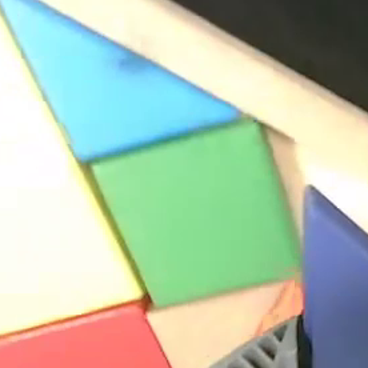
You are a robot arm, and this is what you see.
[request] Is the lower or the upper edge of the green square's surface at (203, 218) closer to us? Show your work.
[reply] Normal (right, down, forward): (-0.20, 0.33, -0.92)
Result: the upper edge
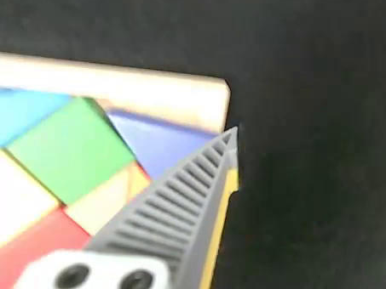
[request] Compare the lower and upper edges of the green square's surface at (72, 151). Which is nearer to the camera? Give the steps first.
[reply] Normal (right, down, forward): (0.05, 0.39, -0.92)
Result: the upper edge
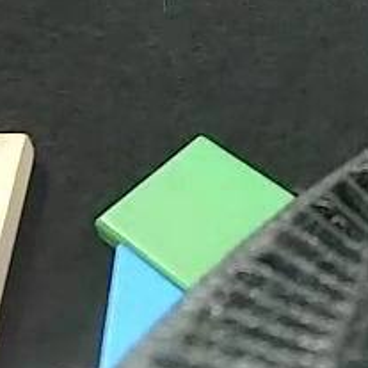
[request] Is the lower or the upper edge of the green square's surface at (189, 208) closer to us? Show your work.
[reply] Normal (right, down, forward): (-0.13, -0.52, -0.84)
Result: the lower edge
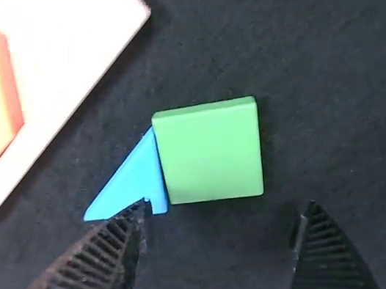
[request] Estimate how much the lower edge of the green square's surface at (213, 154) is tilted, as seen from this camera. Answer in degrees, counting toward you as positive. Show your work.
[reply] Normal (right, down, forward): (-0.02, 0.41, -0.91)
Result: -26
